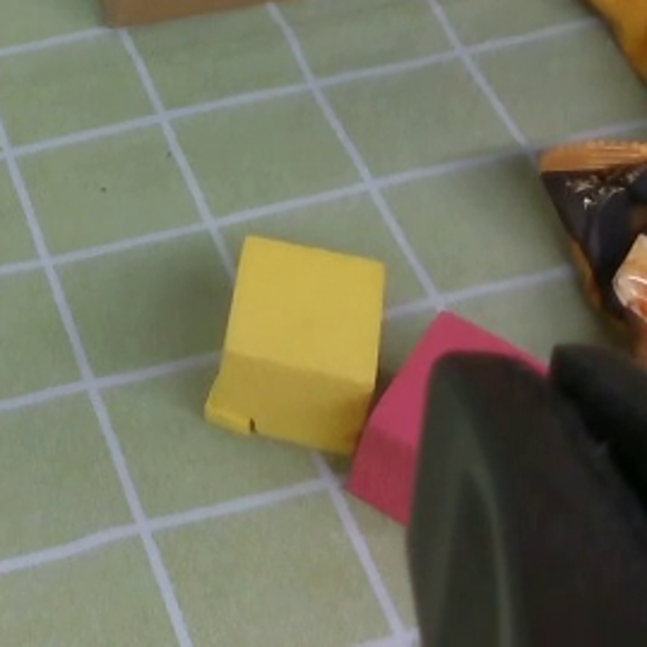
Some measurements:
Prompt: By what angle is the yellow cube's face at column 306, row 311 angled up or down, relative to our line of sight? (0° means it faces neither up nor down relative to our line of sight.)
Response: Up by 31°.

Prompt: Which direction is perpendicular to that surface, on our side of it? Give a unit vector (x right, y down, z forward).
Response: x=0.16, y=-0.51, z=-0.85

